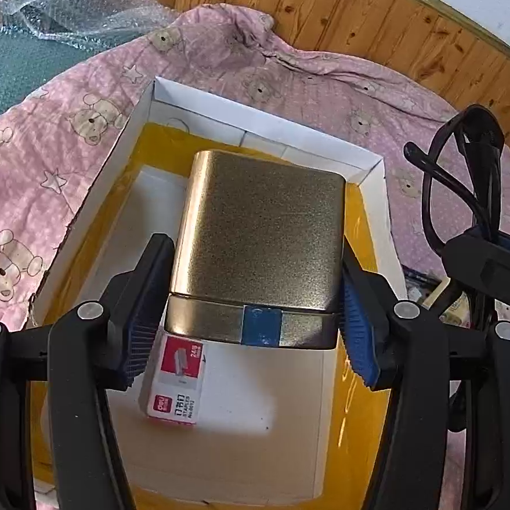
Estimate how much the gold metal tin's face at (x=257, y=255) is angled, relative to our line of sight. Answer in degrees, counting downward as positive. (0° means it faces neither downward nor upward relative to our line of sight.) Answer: -5
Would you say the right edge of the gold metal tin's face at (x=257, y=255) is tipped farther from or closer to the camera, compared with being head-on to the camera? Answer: farther
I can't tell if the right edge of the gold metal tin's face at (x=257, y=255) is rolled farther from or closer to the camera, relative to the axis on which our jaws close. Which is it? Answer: farther
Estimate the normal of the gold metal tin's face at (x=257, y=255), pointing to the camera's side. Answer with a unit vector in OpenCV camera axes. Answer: (0.20, -0.08, -0.98)
